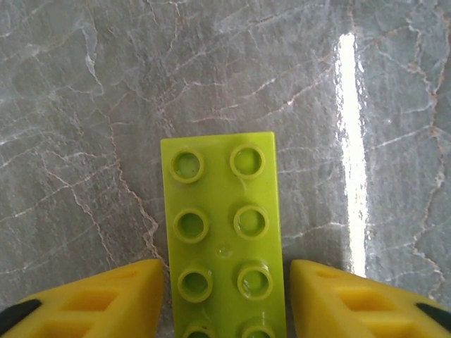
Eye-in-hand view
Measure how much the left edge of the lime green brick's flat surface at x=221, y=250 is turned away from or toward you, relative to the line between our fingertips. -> 4° away
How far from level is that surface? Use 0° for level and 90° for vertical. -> 0°
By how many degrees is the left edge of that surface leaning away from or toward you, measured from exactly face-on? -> 6° away
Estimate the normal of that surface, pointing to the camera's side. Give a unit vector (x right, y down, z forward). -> (-0.08, 0.02, -1.00)
